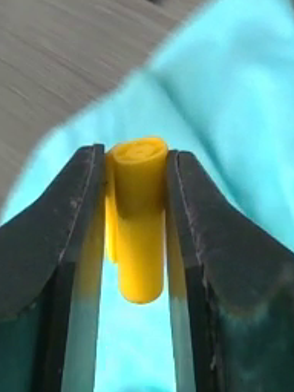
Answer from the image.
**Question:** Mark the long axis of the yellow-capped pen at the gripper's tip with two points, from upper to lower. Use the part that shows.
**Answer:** [141, 138] and [139, 302]

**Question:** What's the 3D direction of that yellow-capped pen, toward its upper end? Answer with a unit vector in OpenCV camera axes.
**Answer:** x=0.01, y=-0.78, z=-0.63

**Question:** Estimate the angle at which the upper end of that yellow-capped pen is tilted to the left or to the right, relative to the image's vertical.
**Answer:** 0°

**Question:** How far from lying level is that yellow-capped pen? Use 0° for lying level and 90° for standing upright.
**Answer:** 31°

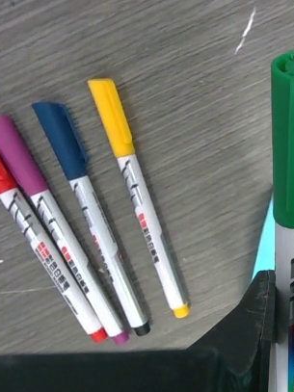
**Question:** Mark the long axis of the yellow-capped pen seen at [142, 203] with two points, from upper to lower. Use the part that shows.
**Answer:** [99, 78] and [182, 317]

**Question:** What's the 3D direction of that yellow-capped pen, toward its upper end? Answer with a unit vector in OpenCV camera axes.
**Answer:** x=-0.30, y=-0.94, z=-0.14

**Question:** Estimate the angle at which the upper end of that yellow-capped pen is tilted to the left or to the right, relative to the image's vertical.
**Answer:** 19° left

